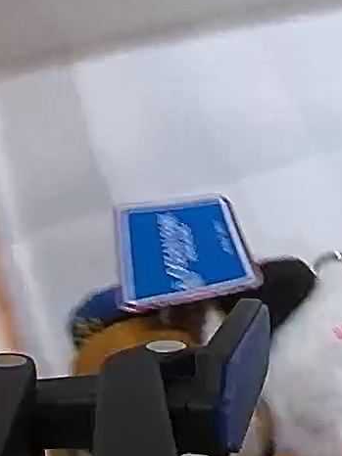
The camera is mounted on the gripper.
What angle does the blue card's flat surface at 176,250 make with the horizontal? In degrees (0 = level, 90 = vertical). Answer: 25 degrees
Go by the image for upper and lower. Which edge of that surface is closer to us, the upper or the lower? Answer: Lower
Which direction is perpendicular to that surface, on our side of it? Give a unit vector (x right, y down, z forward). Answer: x=-0.12, y=-0.81, z=-0.57
